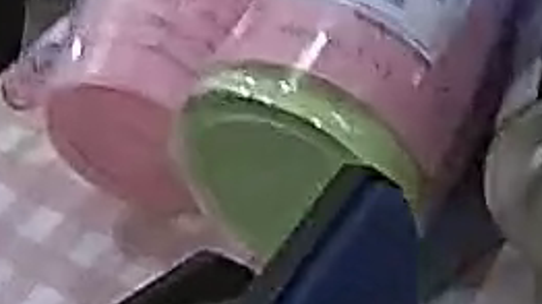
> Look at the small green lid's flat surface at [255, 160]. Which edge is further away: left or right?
left
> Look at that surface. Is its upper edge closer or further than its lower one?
closer
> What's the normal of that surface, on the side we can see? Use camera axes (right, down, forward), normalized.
[-0.50, 0.65, -0.58]
